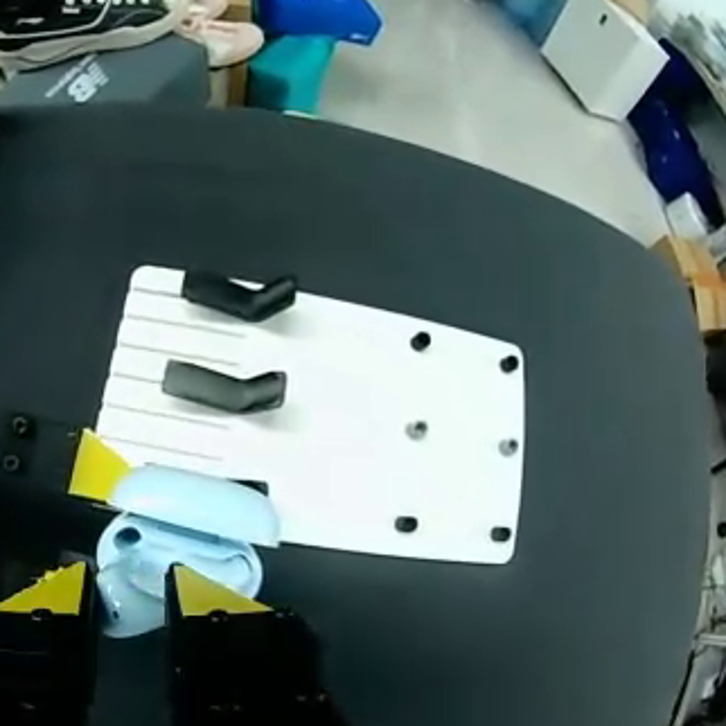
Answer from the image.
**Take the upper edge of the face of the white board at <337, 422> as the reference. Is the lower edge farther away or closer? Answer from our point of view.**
closer

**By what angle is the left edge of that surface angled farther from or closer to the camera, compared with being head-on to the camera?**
closer by 18°

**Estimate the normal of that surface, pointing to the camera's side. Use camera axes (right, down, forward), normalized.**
(0.35, -0.30, -0.89)

